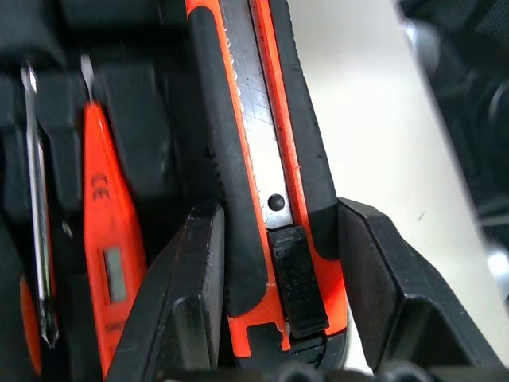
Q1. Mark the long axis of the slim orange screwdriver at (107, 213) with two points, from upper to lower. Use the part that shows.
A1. (91, 56) and (124, 372)

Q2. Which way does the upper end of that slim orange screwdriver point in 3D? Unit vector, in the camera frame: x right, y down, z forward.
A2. (-0.19, -0.96, 0.20)

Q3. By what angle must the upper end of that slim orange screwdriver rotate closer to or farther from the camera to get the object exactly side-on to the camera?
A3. turn it closer to the camera by 14°

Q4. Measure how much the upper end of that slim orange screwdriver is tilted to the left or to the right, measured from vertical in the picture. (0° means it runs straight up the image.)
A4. to the left by 6°

